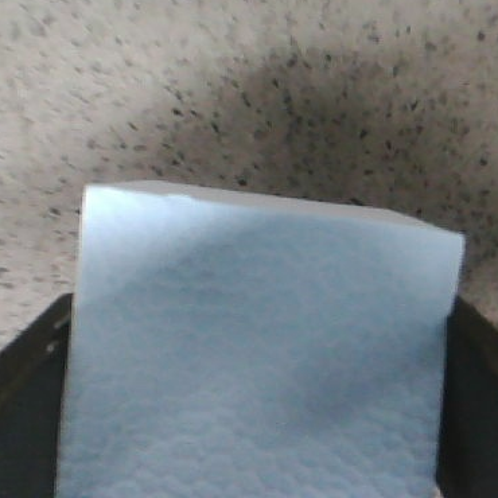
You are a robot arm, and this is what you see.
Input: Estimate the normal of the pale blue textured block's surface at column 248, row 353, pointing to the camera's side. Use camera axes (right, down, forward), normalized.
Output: (0.04, 0.11, -0.99)
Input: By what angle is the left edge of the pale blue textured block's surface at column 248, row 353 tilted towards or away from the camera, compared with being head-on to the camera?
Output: towards the camera by 2°
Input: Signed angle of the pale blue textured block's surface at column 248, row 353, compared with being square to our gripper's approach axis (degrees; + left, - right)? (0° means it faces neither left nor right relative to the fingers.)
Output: -4
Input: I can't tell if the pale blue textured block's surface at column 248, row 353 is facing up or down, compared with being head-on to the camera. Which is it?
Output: down
